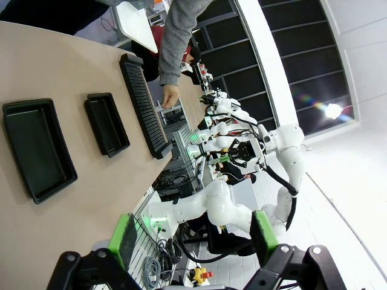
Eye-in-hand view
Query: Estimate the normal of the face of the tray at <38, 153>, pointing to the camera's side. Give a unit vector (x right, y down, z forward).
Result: x=0.94, y=-0.26, z=-0.22
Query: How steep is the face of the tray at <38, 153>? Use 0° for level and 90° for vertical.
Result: 1°
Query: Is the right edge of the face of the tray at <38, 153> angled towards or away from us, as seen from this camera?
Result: away from us
